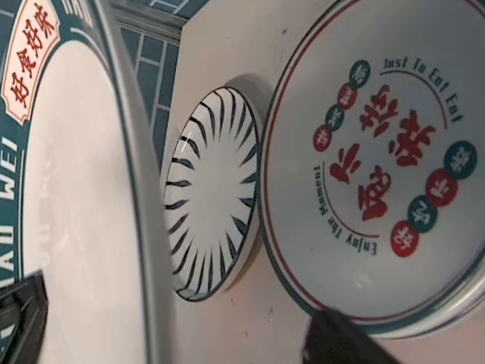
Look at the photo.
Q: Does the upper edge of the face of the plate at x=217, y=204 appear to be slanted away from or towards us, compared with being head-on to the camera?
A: Away
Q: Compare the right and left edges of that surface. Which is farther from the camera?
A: Left
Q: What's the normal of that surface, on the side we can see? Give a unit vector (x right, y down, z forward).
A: x=-0.86, y=-0.21, z=-0.47
